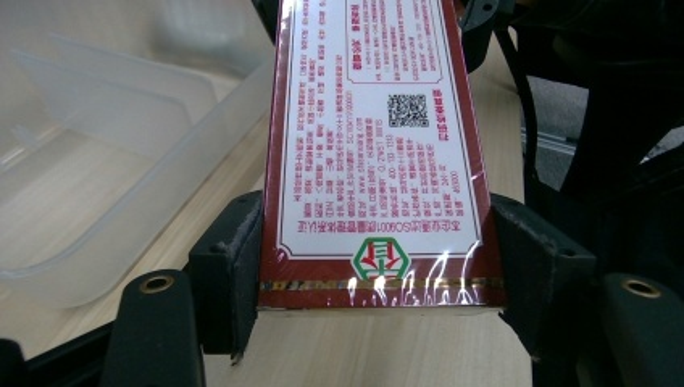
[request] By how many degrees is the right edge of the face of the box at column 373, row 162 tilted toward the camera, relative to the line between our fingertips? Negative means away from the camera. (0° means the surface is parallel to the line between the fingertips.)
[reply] -1
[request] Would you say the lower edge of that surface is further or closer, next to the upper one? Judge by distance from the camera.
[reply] Closer
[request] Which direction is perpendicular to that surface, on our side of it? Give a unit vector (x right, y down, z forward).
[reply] x=0.01, y=-0.36, z=-0.93
